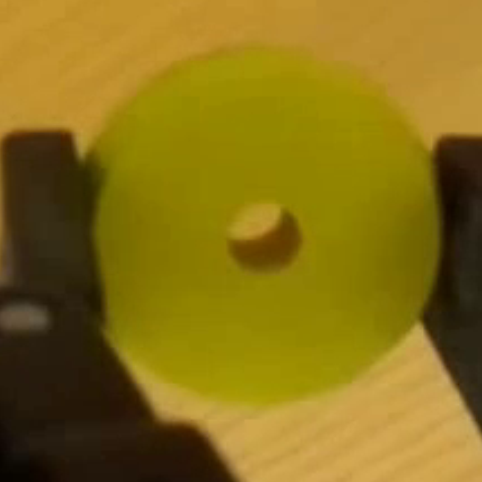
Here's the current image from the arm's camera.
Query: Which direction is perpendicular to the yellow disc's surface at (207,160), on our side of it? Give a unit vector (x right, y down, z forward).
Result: (0.19, 0.35, -0.92)
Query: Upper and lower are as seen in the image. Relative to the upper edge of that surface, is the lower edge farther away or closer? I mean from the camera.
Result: farther away
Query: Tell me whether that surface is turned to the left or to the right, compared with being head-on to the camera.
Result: right
